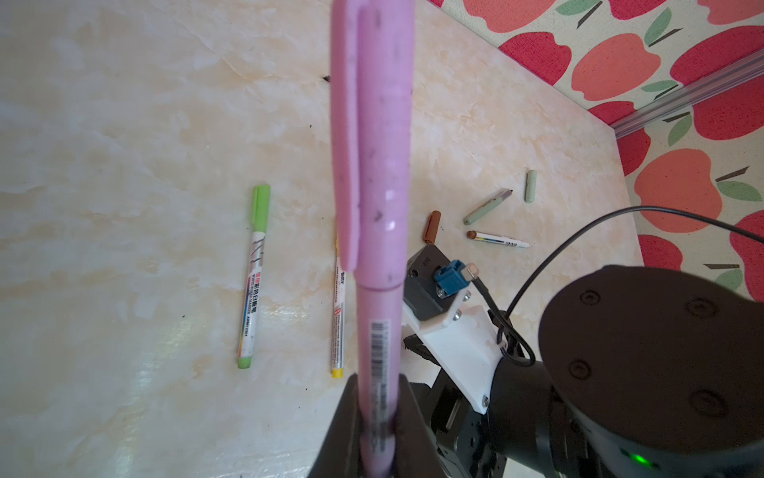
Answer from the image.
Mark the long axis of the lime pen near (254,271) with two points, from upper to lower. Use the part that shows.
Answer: (263,184) and (245,368)
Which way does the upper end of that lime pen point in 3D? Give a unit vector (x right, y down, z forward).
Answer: x=-0.02, y=-0.97, z=0.24
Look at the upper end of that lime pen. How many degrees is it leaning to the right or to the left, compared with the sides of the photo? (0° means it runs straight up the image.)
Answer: To the right by 6 deg
